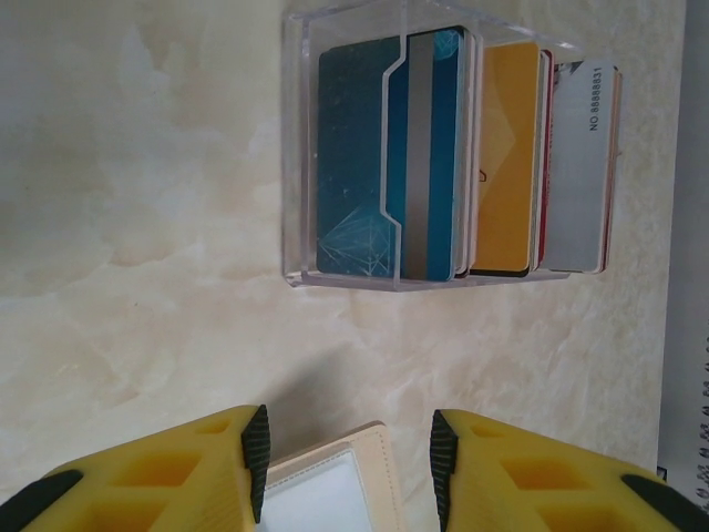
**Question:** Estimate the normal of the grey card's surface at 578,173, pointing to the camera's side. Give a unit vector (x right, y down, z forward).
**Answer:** [-0.29, 0.09, -0.95]

